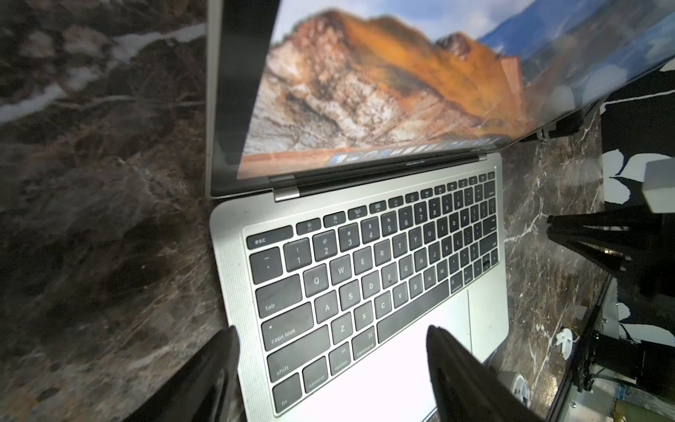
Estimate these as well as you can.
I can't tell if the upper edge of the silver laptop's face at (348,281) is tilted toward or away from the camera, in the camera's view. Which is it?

toward

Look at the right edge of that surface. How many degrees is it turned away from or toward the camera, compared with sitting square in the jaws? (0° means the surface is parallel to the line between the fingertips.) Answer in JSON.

{"direction": "away", "degrees": 32}

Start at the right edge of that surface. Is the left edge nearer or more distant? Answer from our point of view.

nearer

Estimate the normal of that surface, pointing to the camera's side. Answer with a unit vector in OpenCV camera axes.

(0.55, 0.07, -0.83)

